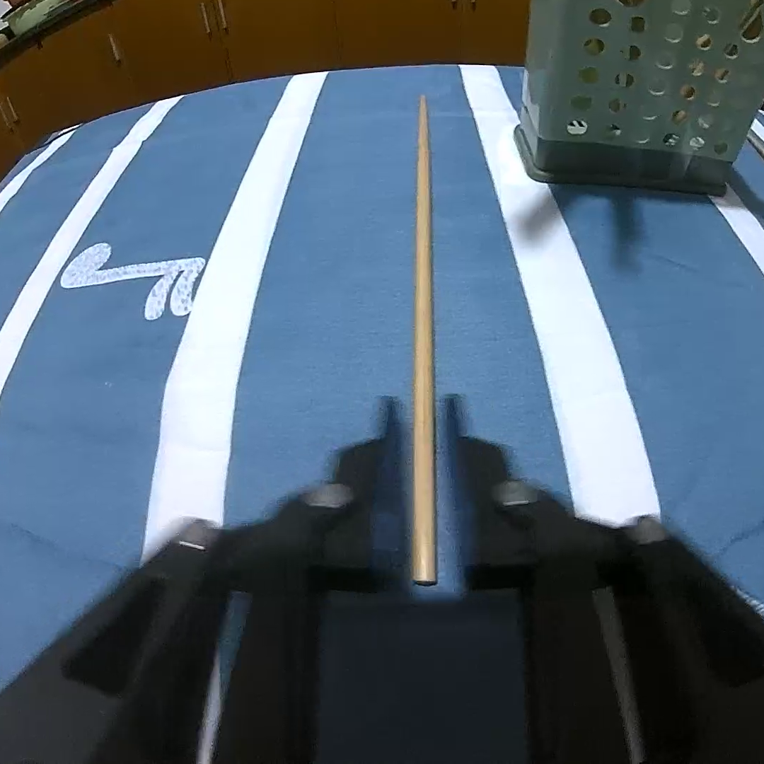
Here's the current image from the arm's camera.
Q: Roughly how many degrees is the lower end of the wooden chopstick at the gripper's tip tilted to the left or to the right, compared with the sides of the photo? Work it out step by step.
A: Ends: lower (423, 584); upper (423, 95)
Result: 0 degrees
